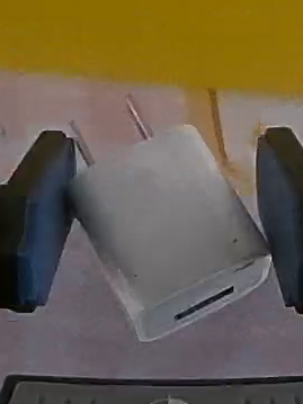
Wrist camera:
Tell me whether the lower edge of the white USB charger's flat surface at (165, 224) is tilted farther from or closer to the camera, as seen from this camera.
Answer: closer
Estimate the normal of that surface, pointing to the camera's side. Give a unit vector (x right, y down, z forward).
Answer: x=-0.10, y=-0.43, z=-0.90
